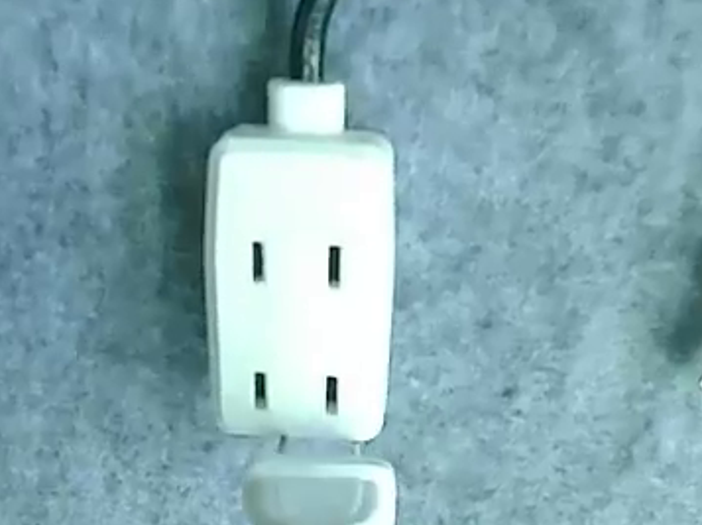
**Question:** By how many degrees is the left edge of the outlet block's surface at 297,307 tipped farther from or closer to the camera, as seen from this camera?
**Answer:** farther by 4 degrees

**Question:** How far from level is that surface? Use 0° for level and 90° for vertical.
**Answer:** 4 degrees

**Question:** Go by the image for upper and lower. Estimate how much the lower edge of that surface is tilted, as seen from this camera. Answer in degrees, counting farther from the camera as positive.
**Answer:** 18

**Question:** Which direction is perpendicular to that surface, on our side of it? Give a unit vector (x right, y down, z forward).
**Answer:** x=-0.01, y=0.25, z=-0.97

